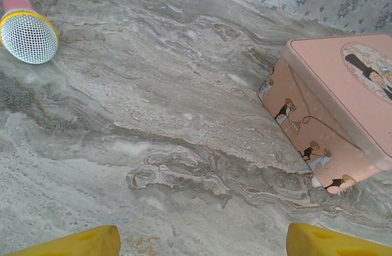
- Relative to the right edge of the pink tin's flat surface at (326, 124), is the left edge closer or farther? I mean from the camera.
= Farther.
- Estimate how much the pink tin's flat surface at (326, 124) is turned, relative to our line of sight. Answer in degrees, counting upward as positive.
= -15
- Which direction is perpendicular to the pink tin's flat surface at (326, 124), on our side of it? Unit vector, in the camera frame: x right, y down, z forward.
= x=-0.87, y=0.24, z=-0.44
